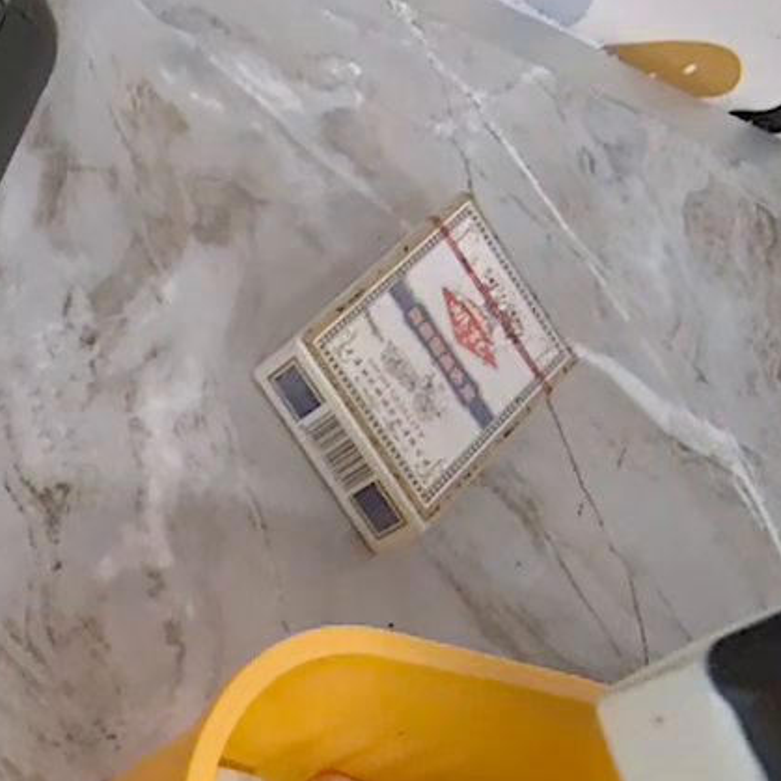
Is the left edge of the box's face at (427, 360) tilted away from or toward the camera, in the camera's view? Toward.
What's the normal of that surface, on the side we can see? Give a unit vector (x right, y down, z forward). (0.66, -0.41, -0.63)
